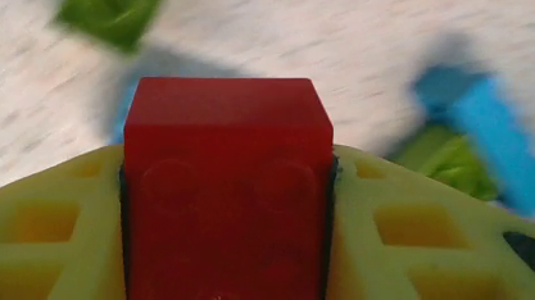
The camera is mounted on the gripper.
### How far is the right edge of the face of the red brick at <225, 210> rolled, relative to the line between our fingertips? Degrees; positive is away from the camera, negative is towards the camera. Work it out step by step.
Normal (right, down, forward): x=0.12, y=0.35, z=-0.93
Line between the fingertips: x=1.00, y=-0.01, z=0.07
Result: 3

